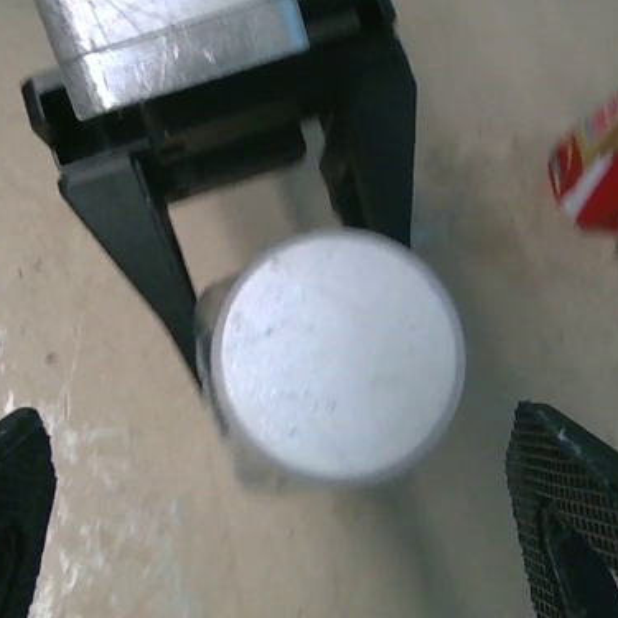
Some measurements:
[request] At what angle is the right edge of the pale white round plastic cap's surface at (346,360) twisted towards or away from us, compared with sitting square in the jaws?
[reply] away by 1 deg
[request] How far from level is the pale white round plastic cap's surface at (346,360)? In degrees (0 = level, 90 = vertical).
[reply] 15 deg
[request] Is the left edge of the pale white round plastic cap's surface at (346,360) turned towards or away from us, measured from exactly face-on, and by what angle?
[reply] towards by 7 deg
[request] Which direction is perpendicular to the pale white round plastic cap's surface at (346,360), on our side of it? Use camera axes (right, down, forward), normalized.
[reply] (0.06, -0.09, -0.99)
